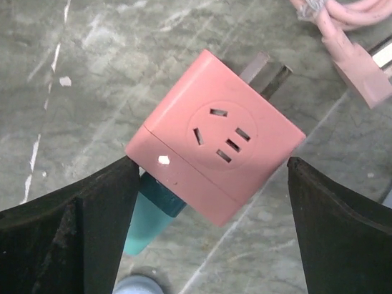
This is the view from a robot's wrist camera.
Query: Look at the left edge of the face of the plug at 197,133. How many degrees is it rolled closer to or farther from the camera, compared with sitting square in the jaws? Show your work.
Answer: Normal (right, down, forward): [-0.10, 0.25, -0.96]
Line between the fingertips: [1.00, 0.00, -0.10]
Result: 0°
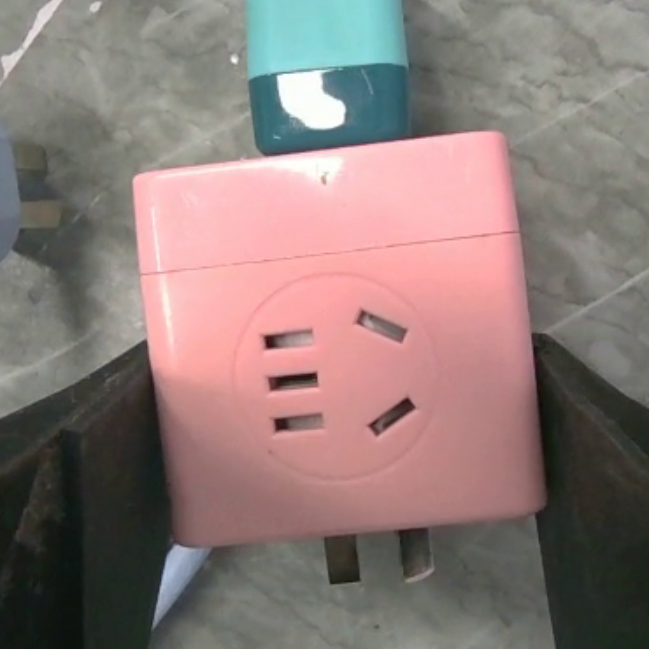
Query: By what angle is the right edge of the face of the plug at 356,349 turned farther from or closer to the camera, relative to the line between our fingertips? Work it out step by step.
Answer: Normal (right, down, forward): [-0.10, 0.09, -0.99]
Line between the fingertips: [1.00, 0.00, -0.09]
Result: closer by 1°
